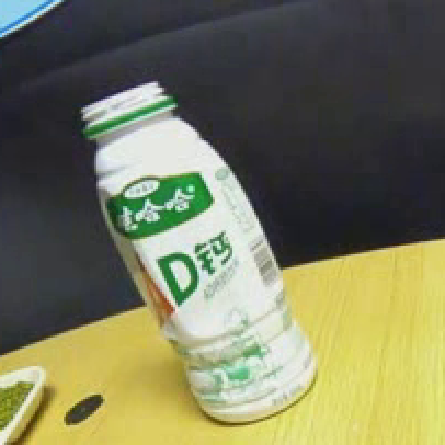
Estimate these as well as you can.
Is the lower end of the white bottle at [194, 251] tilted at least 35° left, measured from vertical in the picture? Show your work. Ends: lower [268, 416]; upper [126, 91]
Result: no
